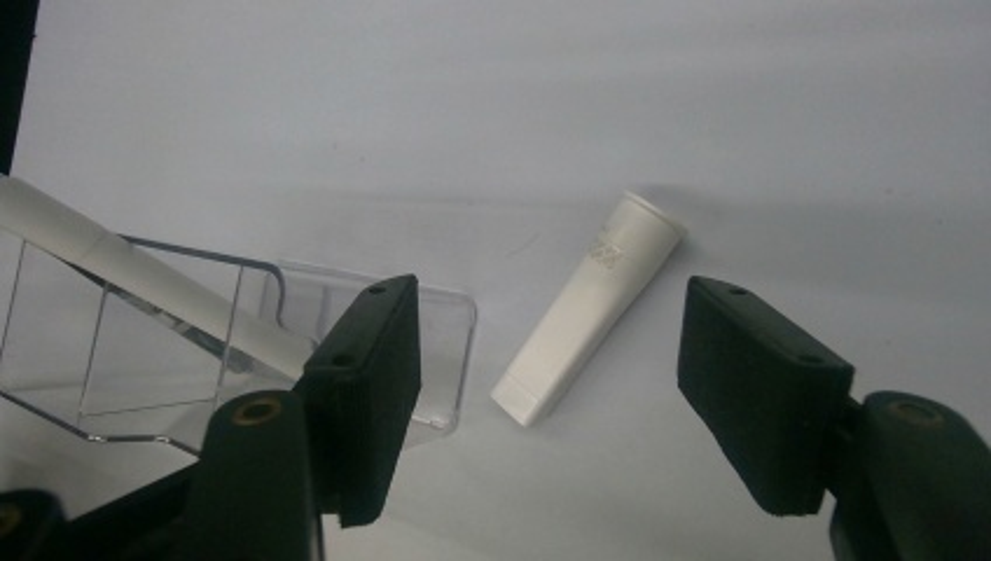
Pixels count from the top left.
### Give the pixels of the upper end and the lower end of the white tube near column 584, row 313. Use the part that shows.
column 659, row 208 and column 511, row 416

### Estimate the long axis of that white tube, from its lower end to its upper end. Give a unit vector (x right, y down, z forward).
x=0.54, y=-0.82, z=-0.20

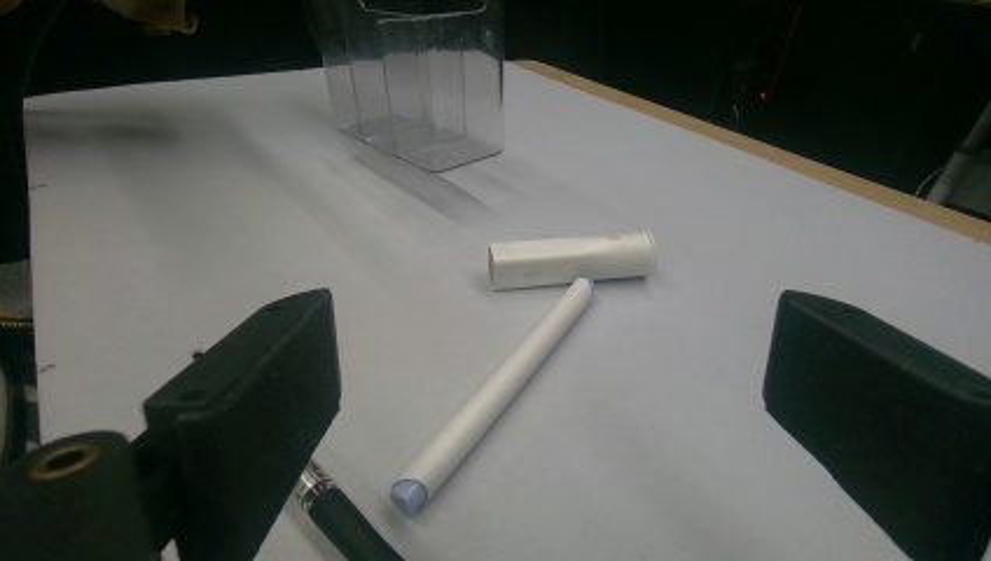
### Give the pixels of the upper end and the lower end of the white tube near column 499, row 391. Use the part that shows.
column 591, row 283 and column 398, row 508

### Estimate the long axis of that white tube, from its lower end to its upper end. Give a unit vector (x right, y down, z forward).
x=0.53, y=-0.46, z=0.71

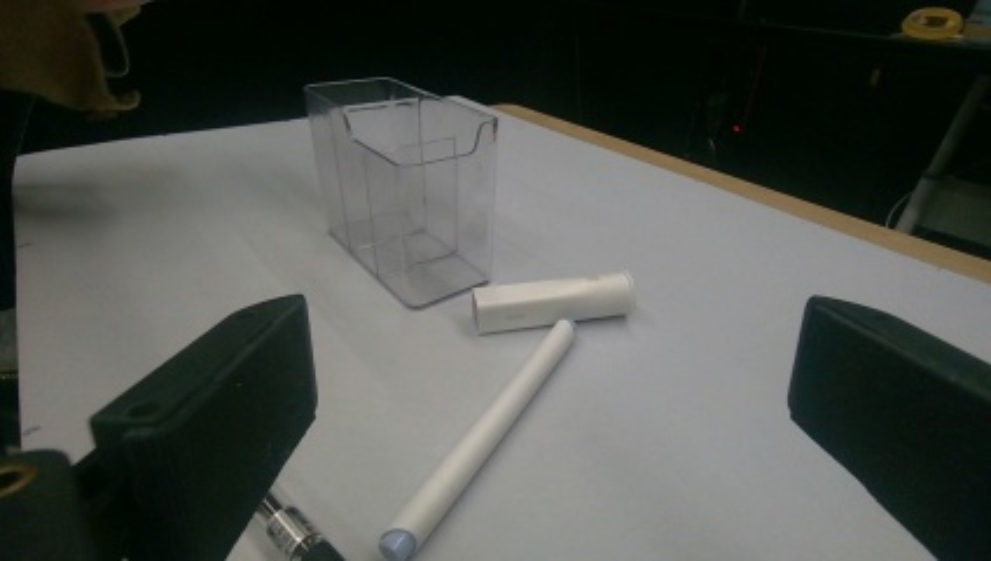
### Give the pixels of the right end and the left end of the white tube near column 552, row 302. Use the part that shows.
column 633, row 290 and column 474, row 313

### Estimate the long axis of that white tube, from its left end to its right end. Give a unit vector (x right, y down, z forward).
x=0.98, y=-0.13, z=0.16

